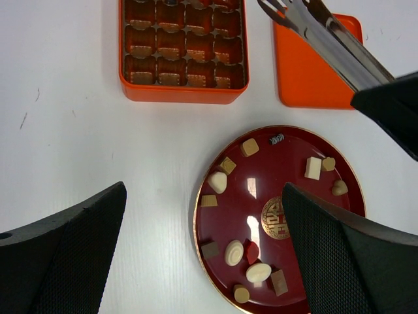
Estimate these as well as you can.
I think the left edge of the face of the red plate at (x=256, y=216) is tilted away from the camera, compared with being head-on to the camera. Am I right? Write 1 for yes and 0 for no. 0
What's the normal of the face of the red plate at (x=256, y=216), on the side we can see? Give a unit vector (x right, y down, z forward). [0.24, -0.12, -0.96]
